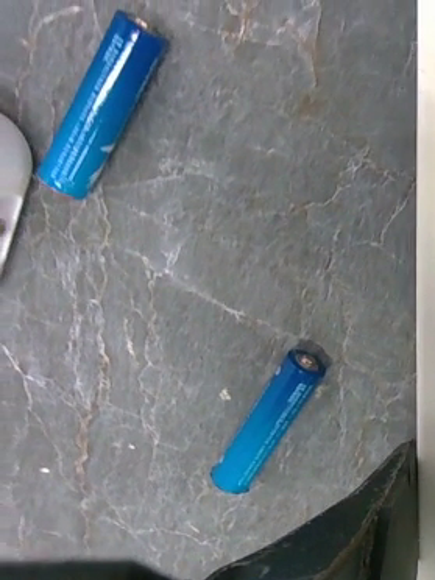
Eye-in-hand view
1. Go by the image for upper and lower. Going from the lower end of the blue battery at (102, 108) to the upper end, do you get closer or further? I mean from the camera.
Closer
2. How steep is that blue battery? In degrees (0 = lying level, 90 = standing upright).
0°
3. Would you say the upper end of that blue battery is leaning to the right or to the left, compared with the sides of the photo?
To the right
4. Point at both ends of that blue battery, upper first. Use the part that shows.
(145, 23) and (60, 191)
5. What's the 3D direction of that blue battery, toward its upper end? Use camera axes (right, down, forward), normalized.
x=0.46, y=-0.77, z=-0.44
